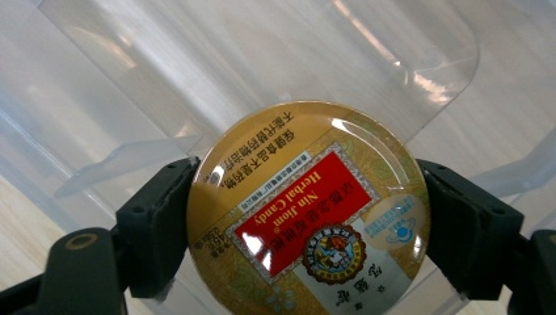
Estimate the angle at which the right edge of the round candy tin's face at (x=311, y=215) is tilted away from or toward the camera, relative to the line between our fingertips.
0 deg

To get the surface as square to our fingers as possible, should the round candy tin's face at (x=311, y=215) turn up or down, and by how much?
turn it 14 deg down

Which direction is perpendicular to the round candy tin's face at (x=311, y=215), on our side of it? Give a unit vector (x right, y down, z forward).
(0.01, 0.06, -1.00)

